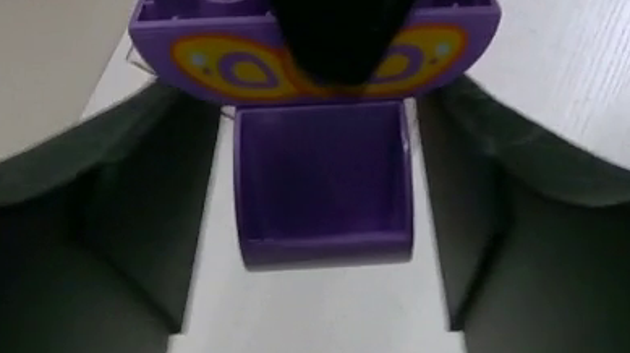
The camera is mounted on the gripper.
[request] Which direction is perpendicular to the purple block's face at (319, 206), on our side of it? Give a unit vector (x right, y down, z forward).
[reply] (-0.09, 0.15, -0.98)
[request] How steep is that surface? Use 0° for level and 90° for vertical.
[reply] 31°.
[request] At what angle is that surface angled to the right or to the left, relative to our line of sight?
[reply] 5° left.
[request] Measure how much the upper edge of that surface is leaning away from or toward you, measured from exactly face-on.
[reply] 11° toward.
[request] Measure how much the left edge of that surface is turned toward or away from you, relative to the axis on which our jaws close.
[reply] 3° away.
